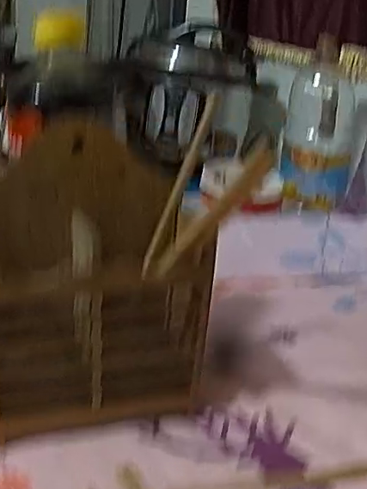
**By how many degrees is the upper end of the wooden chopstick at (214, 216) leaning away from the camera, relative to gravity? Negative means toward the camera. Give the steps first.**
Ends: upper (276, 154); lower (152, 279)
Axis, lower to upper (right, down, forward): [0.63, -0.65, -0.43]
Up: [0.09, -0.93, -0.37]
Result: -8

